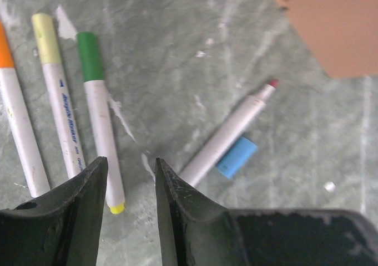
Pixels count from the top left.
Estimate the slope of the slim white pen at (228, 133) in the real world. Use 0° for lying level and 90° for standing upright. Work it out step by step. Ends: upper (274, 78); lower (186, 182)
Axis, lower to upper (right, down, forward): x=0.64, y=-0.77, z=0.01
Up: x=0.25, y=0.14, z=-0.96
Result: 3°
